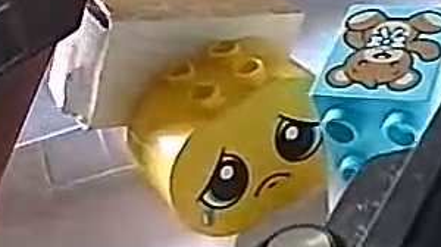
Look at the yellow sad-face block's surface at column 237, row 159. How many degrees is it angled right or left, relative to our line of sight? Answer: right by 30 degrees
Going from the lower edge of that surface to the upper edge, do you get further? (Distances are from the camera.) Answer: no
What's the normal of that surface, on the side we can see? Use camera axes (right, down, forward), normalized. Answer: x=0.45, y=0.36, z=-0.82
